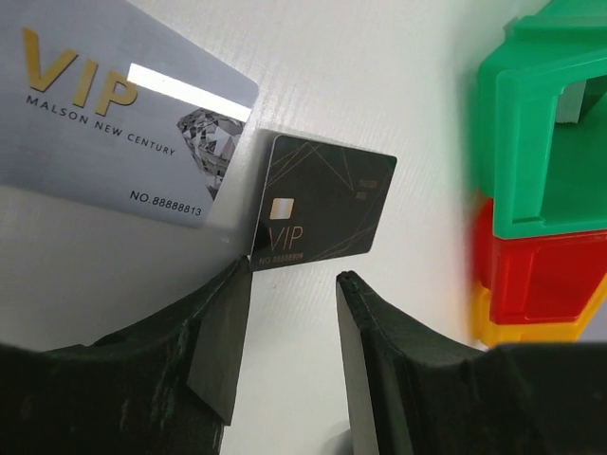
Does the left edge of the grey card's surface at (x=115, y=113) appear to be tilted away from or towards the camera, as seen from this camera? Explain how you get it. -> Normal (right, down, forward): (0.63, 0.37, -0.68)
Result: Towards the camera
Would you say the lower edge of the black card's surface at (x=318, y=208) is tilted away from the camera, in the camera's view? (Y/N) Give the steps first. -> Normal (right, down, forward): (0.63, 0.38, -0.68)
Result: Y
